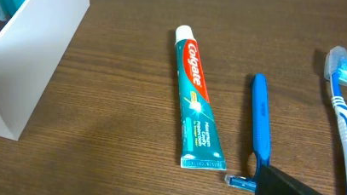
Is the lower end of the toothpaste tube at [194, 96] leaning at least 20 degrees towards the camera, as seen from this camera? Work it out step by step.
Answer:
Ends: lower [206, 171]; upper [182, 25]
Axis, upper to lower (right, down, forward): x=0.10, y=0.87, z=-0.48
Result: Yes.
